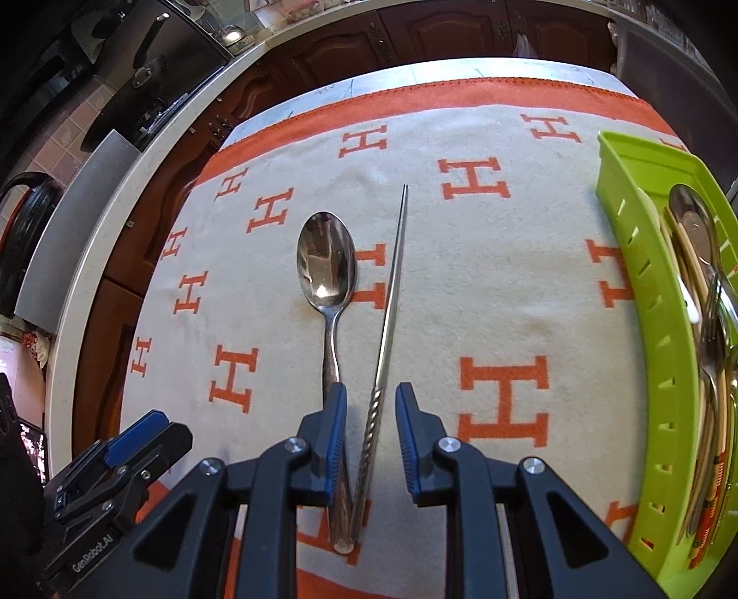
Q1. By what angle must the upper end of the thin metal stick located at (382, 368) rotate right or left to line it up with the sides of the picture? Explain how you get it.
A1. Ends: upper (406, 184); lower (351, 549)
Result: turn it 9° left

